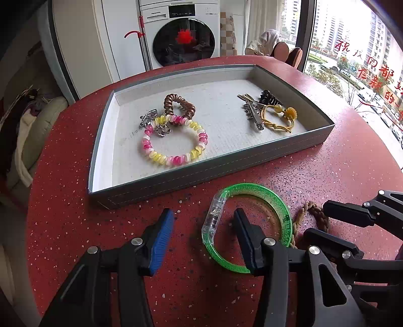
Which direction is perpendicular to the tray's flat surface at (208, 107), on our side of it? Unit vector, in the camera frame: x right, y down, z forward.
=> x=-0.05, y=-0.60, z=-0.80
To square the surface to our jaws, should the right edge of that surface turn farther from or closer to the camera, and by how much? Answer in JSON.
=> {"turn": "farther", "degrees": 3}
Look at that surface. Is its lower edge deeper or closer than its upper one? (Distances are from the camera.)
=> closer
